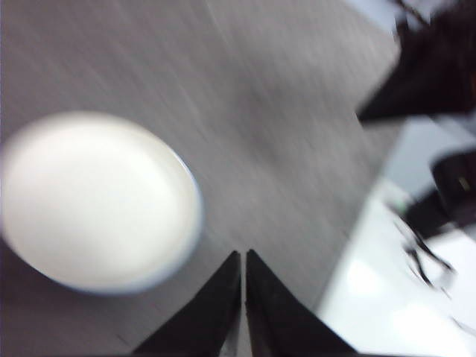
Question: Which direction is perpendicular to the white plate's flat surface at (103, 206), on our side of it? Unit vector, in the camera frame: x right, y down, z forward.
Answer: [0.30, -0.47, -0.83]

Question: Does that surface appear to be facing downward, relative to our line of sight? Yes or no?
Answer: No

